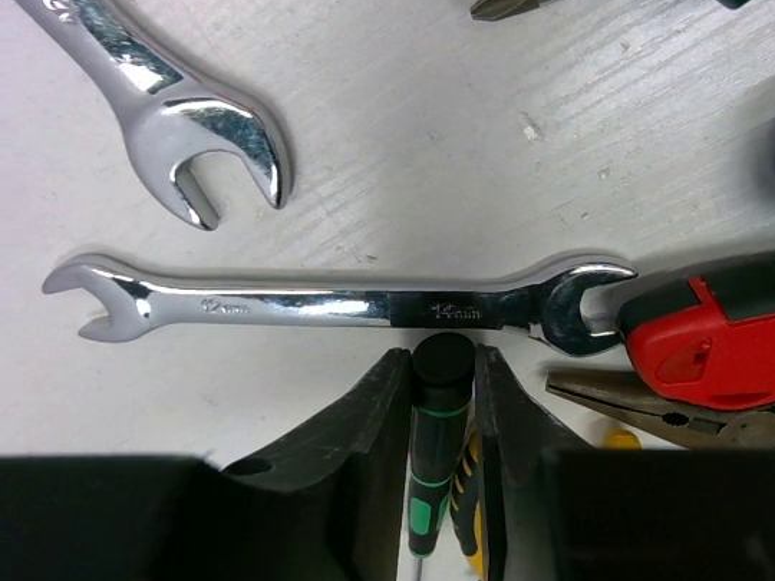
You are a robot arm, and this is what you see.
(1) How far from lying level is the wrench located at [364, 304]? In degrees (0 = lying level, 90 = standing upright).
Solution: 0 deg.
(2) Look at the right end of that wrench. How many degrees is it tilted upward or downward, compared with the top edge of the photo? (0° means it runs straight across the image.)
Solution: 1 deg downward.
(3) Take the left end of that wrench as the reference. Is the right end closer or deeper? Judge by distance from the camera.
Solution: Closer.
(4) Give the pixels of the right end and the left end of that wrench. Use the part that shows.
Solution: [636, 308] and [43, 300]
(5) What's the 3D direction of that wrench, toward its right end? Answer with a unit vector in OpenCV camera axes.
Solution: (0.99, 0.01, -0.13)
